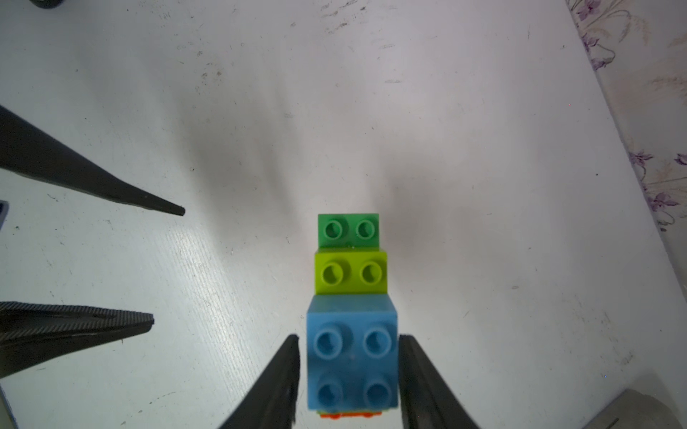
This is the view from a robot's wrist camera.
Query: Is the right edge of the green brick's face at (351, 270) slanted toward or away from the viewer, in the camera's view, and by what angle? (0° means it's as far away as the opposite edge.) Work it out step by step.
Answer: Normal (right, down, forward): x=0.04, y=-0.02, z=-1.00
Result: Away by 4 degrees.
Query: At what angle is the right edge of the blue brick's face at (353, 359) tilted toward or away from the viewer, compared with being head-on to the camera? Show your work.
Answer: Normal (right, down, forward): x=0.08, y=-0.03, z=-1.00
Result: Away by 7 degrees.
